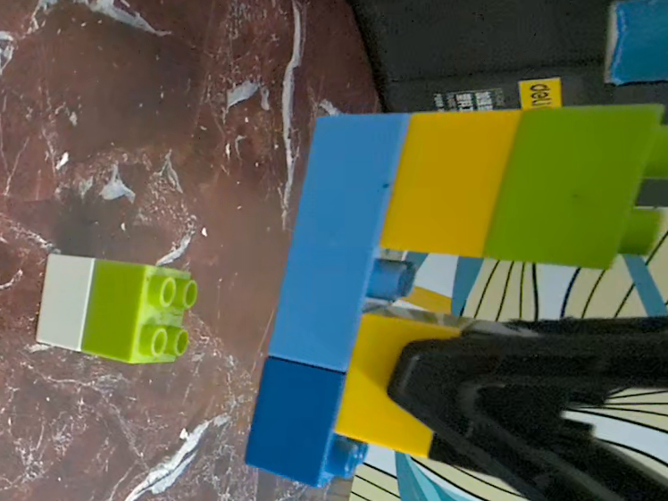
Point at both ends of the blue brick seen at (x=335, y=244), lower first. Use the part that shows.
(x=303, y=364) and (x=368, y=114)

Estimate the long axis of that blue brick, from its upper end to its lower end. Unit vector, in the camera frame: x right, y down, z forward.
x=-0.18, y=0.98, z=0.02

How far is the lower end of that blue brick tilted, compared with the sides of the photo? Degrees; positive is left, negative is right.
15

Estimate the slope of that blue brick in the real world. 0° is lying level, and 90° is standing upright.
4 deg

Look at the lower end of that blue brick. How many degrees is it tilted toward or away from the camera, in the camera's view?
away by 1 deg

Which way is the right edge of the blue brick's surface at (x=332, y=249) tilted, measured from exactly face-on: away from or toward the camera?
toward

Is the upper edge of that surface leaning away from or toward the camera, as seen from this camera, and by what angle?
away by 1 deg

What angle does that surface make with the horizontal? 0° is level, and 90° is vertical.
88 deg

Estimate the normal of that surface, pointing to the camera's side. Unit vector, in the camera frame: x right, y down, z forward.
x=-0.23, y=-0.02, z=-0.97

